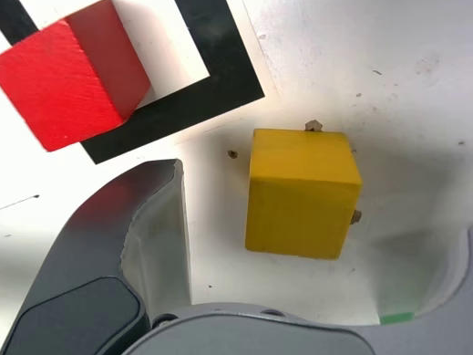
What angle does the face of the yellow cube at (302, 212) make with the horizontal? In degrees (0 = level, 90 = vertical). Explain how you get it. Normal (right, down, forward): x=-0.11, y=0.50, z=-0.86
Up: x=-0.08, y=0.55, z=-0.83
Result: 4 degrees
